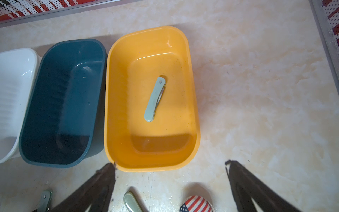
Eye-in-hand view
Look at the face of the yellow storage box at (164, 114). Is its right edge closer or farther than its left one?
Closer
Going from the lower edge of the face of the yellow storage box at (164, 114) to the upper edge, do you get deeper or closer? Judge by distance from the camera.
Deeper
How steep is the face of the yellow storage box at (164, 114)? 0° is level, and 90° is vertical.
1 deg
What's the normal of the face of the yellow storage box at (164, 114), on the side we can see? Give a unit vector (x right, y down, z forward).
[-0.15, -0.20, -0.97]
